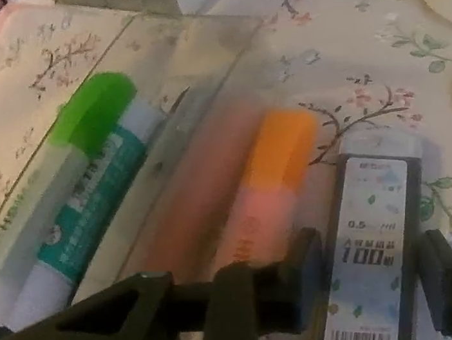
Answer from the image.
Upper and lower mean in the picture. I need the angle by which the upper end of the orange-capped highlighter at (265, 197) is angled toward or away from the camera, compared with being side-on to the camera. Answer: away from the camera by 27 degrees
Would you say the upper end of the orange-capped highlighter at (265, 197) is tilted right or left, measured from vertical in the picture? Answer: right
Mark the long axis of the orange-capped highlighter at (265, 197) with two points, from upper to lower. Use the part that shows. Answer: (299, 108) and (234, 286)
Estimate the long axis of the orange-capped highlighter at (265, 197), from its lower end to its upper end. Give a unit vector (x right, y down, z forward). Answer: (0.36, -0.81, 0.46)
